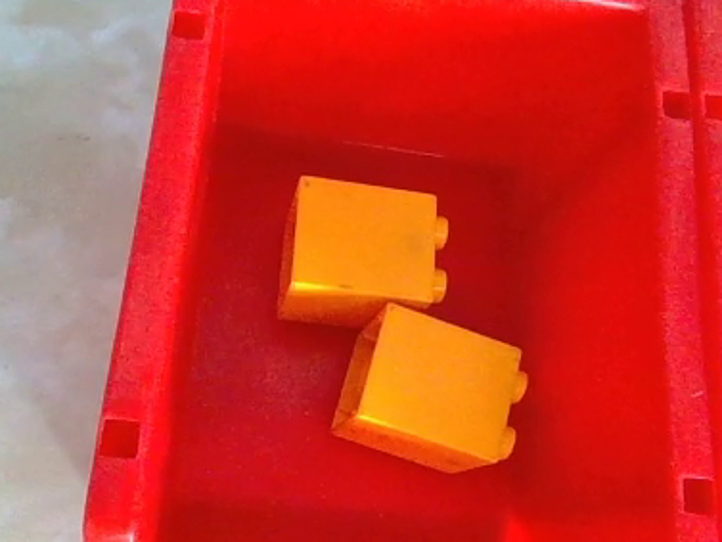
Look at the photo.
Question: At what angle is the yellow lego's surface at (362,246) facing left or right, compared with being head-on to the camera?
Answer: 14° right

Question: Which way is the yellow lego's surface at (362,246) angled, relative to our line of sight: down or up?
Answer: up

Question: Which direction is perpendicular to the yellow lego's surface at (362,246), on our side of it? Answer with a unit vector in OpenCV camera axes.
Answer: [0.22, -0.34, -0.91]

